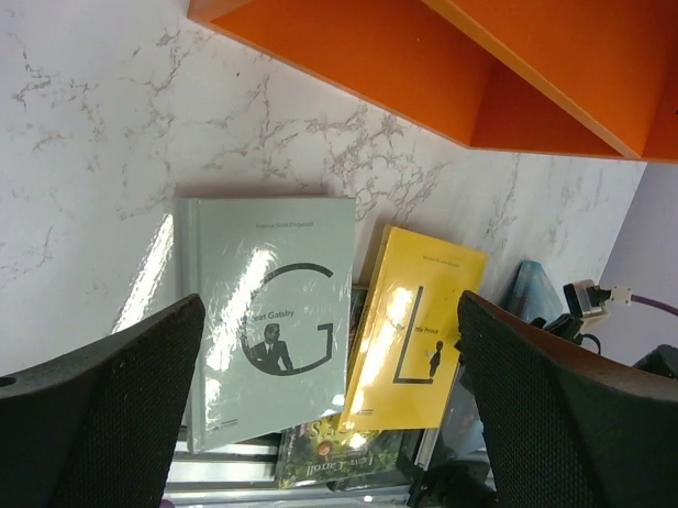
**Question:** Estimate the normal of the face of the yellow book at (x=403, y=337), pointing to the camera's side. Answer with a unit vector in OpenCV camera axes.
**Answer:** x=0.50, y=0.19, z=-0.84

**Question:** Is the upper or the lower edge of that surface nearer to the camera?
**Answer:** upper

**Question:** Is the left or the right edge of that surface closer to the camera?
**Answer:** left

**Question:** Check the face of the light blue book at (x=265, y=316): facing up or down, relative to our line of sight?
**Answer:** down

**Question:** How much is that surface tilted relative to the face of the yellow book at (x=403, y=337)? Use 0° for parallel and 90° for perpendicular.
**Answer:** 2°

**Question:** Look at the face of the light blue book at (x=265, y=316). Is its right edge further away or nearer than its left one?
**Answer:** further away

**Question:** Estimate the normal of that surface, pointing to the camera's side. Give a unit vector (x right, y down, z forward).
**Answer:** x=0.52, y=0.21, z=-0.83

